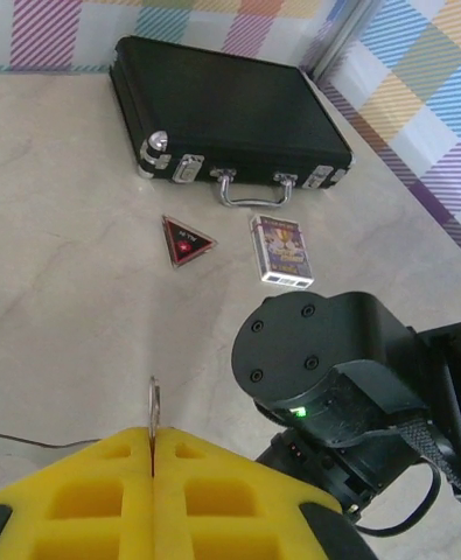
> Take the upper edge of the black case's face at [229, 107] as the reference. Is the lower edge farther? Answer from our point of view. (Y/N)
N
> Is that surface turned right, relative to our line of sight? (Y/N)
Y
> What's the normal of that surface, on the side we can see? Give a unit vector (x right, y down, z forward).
(0.45, -0.54, -0.71)
